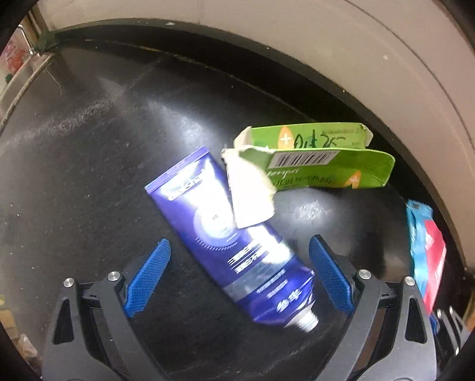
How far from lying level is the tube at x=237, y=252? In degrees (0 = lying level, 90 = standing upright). 0°
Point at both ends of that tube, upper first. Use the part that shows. x=168, y=168 and x=314, y=327
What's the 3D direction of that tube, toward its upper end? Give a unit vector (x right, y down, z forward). [-0.66, -0.75, 0.09]
